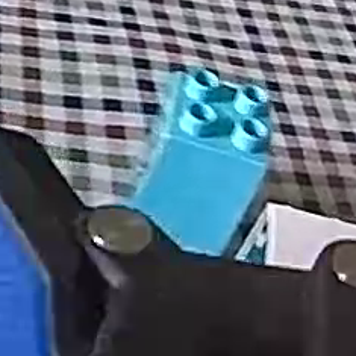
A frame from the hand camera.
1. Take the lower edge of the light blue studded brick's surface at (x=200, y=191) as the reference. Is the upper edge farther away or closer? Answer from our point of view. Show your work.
Normal (right, down, forward): x=-0.08, y=0.57, z=-0.82
Result: Closer.
